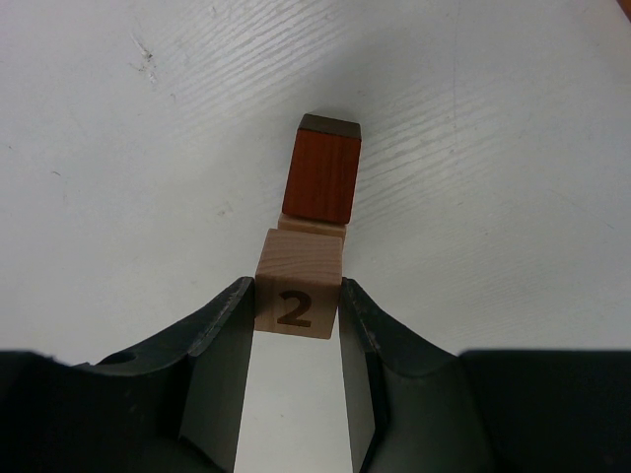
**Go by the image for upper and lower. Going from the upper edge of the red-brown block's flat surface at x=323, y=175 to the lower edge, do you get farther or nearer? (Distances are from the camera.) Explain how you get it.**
Normal (right, down, forward): x=0.07, y=-0.25, z=-0.97
Result: nearer

